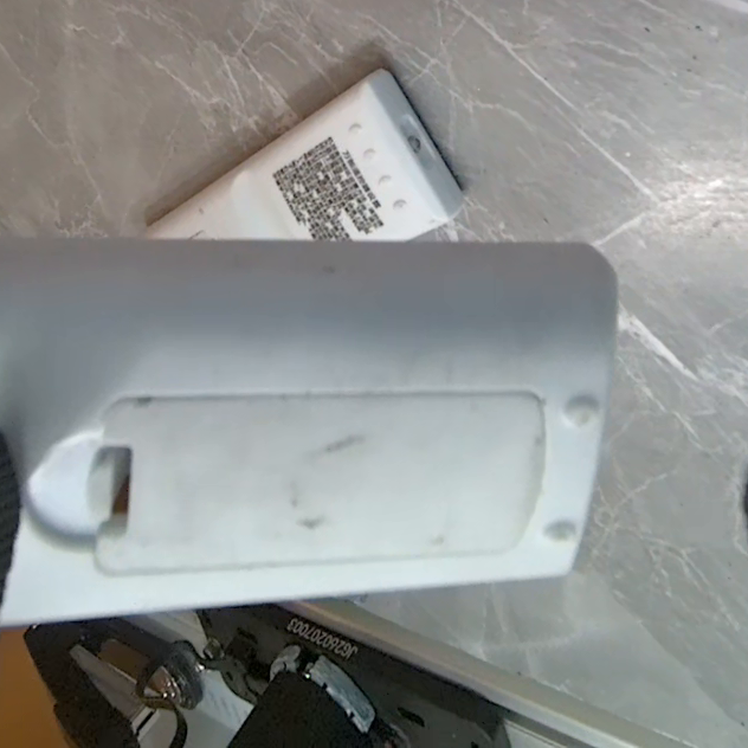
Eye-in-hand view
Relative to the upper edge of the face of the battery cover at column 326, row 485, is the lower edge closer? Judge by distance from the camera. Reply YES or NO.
NO
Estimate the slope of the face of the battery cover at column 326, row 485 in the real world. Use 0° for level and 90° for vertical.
46°
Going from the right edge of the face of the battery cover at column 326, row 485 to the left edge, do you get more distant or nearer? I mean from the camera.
nearer
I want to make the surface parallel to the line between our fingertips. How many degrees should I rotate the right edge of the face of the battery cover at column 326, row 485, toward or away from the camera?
turn it 10° toward the camera
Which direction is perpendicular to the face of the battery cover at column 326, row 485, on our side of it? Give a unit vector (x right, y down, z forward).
x=0.17, y=0.53, z=-0.83
